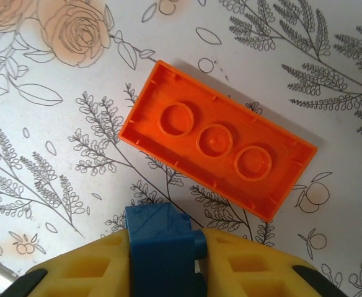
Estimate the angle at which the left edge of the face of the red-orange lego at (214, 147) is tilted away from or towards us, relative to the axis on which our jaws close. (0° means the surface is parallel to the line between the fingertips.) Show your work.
Normal (right, down, forward): x=0.03, y=0.02, z=-1.00
Line between the fingertips: x=1.00, y=-0.02, z=0.06
Result: 2 deg away.
